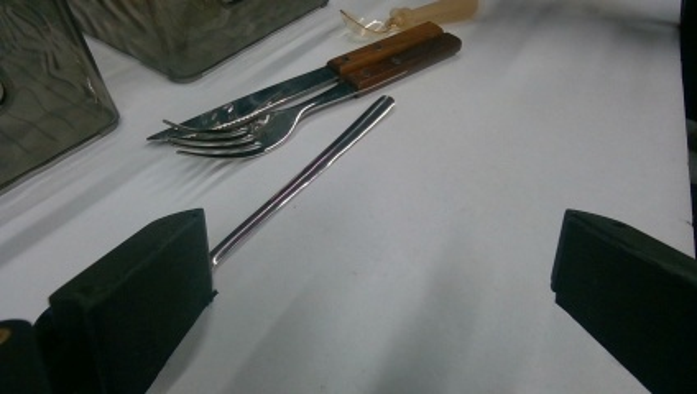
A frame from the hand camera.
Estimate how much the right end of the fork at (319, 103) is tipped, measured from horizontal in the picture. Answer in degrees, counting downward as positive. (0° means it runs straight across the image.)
-25

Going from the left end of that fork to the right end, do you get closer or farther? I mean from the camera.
farther

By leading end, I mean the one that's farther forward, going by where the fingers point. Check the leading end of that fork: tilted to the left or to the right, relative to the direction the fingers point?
right

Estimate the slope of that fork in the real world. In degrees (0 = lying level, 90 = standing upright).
3 degrees

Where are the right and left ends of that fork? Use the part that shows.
(459, 36) and (184, 167)

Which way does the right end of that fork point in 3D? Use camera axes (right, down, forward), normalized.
x=0.76, y=-0.49, z=0.43

